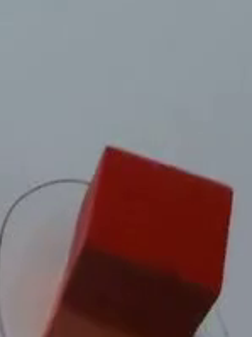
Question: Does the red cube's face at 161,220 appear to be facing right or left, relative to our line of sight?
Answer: Right.

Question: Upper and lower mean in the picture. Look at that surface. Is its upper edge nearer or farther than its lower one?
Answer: Farther.

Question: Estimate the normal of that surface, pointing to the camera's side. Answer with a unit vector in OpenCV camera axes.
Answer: (0.22, -0.59, -0.78)

